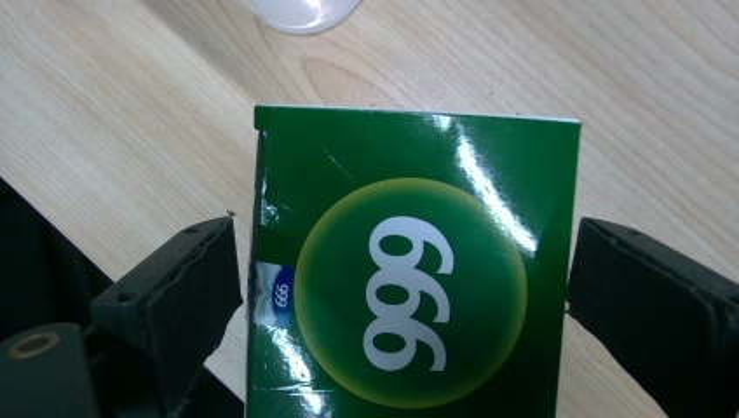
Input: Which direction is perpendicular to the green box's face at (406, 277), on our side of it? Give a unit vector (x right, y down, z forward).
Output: (-0.04, 0.01, -1.00)
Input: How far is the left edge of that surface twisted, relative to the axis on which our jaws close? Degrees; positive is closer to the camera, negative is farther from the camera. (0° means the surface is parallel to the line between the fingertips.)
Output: -3
